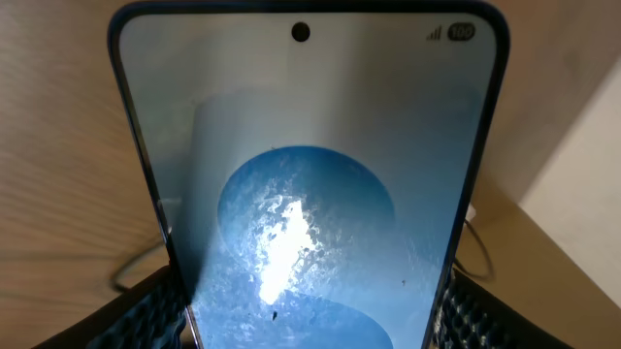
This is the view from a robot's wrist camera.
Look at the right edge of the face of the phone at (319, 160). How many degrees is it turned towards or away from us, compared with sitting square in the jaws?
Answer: Towards by 2°.
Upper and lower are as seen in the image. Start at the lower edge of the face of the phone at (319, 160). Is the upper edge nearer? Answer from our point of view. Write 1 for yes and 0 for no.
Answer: 1
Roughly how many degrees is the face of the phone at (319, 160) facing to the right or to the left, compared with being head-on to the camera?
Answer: Left by 1°.
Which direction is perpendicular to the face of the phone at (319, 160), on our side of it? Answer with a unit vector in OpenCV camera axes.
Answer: (-0.04, 0.42, -0.91)
